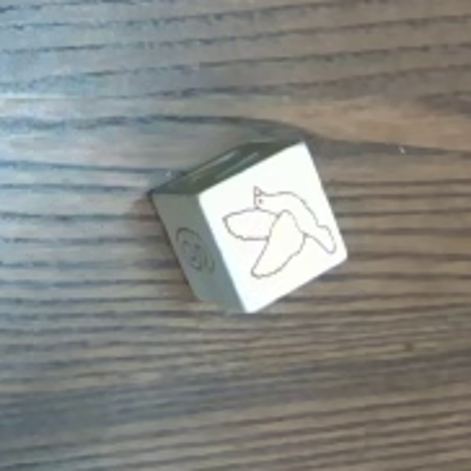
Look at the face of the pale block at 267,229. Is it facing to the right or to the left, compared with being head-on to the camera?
to the right

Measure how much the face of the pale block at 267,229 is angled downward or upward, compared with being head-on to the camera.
4° downward

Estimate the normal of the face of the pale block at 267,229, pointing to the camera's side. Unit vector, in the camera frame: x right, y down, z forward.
x=0.44, y=0.07, z=-0.89

